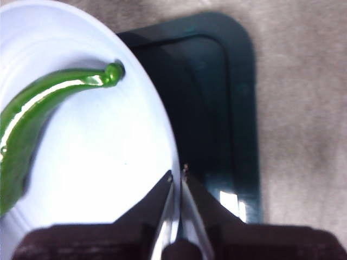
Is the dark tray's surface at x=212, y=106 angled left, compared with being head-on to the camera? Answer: yes
